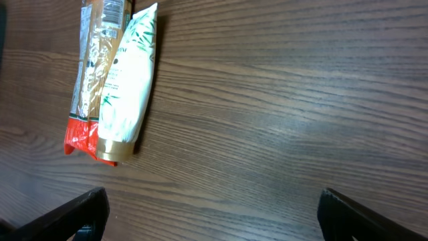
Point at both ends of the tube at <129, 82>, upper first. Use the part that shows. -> <150, 0> and <109, 160>
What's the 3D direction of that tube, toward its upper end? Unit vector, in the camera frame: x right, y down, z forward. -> [0.24, -0.97, 0.00]
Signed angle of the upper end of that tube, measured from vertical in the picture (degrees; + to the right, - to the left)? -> 14
